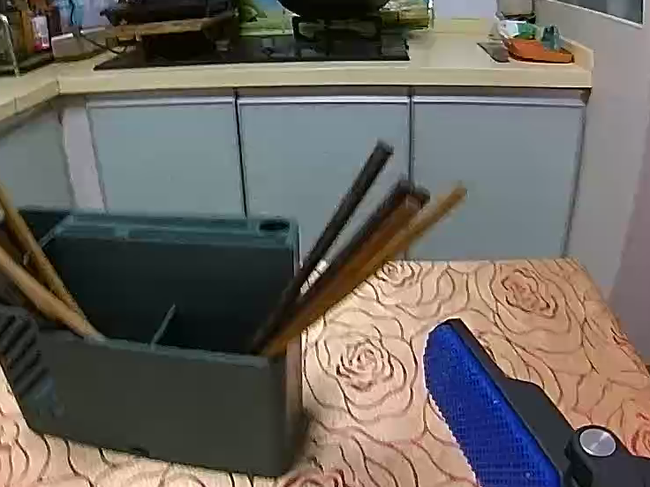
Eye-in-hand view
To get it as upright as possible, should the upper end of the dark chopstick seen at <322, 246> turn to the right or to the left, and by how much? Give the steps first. Ends: upper <387, 143>; lower <254, 346>
Axis, lower to upper (right, down, forward): [0.50, -0.76, -0.42]
Up: [-0.02, -0.88, -0.48]
Result: Turn it left by 31°
